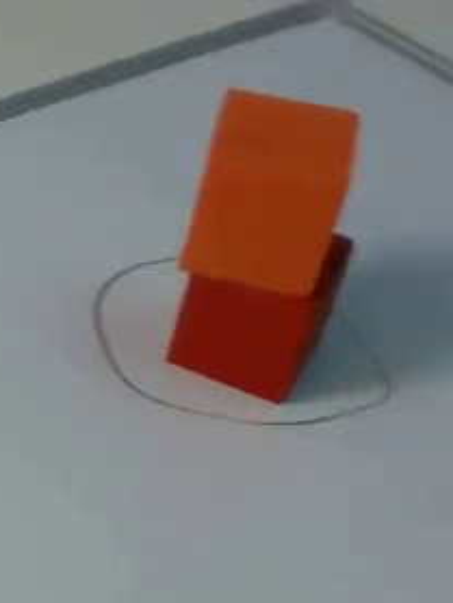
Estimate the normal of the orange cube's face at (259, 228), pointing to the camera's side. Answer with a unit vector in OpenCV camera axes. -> (-0.19, 0.50, -0.85)
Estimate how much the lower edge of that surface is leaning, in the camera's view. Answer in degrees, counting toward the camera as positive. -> -28
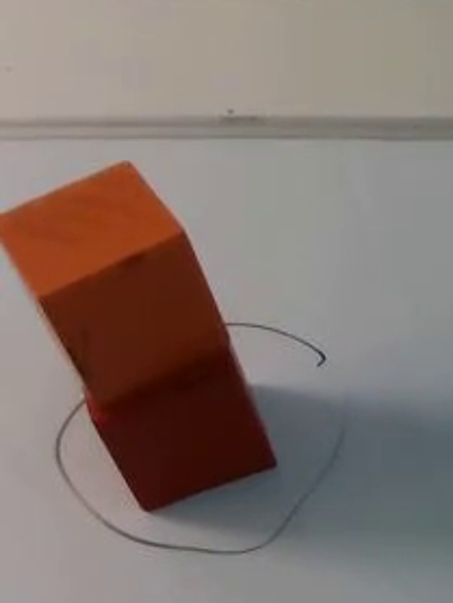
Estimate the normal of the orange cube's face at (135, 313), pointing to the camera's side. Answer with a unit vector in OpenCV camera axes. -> (0.29, 0.50, -0.81)
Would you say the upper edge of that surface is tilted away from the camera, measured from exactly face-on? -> nope
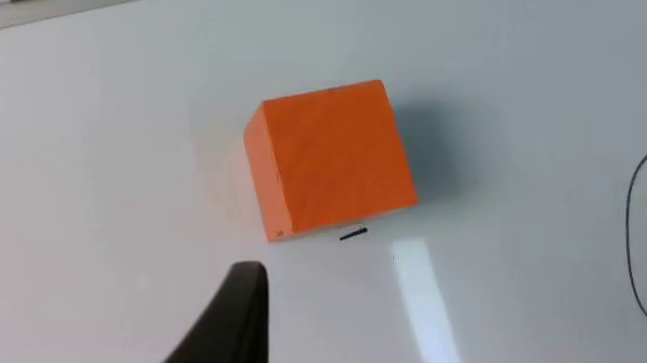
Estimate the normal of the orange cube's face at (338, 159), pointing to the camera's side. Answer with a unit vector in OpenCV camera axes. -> (0.25, -0.18, -0.95)
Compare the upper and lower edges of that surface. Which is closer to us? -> lower
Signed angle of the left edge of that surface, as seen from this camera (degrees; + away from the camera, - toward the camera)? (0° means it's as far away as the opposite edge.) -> -16
